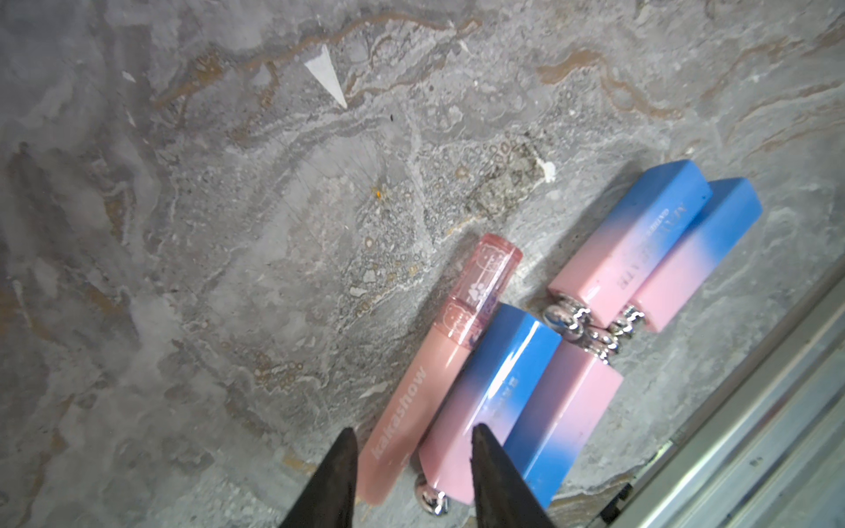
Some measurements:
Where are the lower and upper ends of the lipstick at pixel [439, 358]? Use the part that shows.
[361, 498] and [504, 239]

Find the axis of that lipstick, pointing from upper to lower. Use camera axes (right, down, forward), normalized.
[-0.51, 0.86, -0.05]

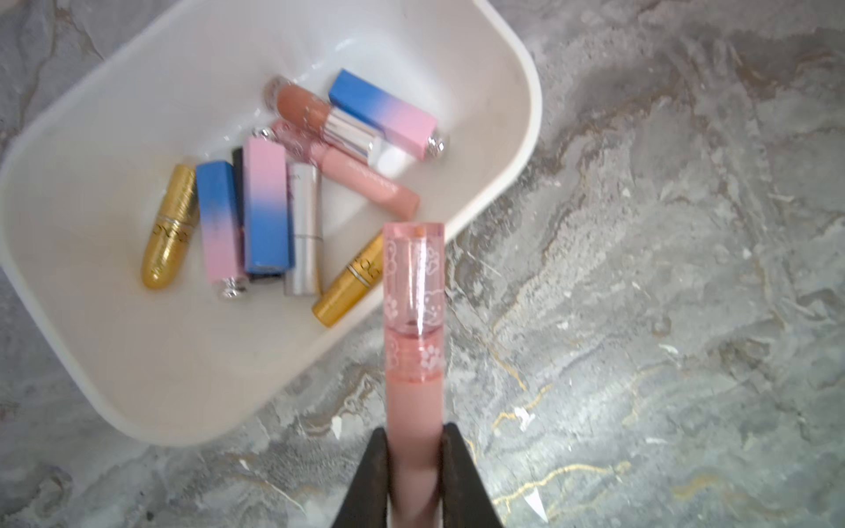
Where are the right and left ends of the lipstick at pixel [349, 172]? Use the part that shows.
[416, 212] and [271, 127]

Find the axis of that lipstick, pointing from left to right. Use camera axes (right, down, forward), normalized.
[0.88, 0.48, 0.04]

